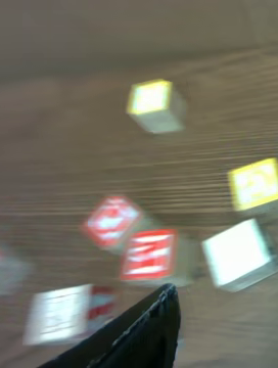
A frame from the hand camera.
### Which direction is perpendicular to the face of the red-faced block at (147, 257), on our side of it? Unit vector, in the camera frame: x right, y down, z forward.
x=-0.59, y=-0.41, z=-0.70

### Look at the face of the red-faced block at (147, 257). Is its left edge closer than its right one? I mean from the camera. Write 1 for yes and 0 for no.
0

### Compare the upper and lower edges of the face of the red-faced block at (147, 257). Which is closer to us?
Lower

